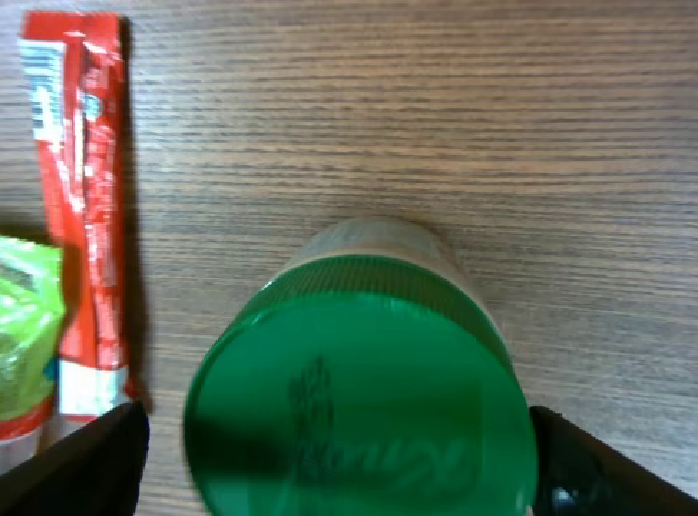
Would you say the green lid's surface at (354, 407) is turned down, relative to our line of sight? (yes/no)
yes
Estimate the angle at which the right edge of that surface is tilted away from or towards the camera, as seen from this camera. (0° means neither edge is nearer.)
7° towards the camera
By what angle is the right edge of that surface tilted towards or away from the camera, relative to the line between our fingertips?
8° towards the camera
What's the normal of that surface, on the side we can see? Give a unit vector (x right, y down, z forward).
x=-0.11, y=0.19, z=-0.98
